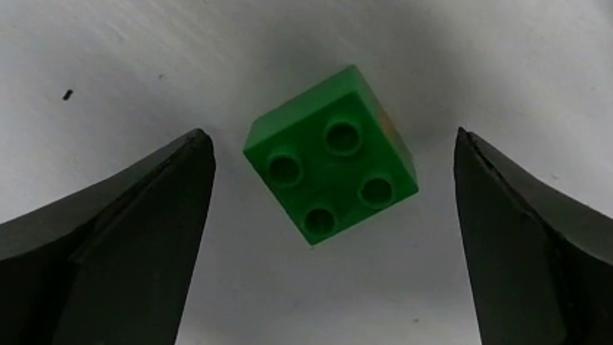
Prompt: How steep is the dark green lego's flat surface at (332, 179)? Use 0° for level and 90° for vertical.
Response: 2°

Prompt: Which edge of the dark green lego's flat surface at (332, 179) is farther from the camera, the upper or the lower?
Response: the lower edge

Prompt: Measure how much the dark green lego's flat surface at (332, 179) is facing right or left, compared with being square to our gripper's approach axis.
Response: 0°

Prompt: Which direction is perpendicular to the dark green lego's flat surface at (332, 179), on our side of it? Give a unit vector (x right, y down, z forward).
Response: (-0.09, 0.45, -0.89)

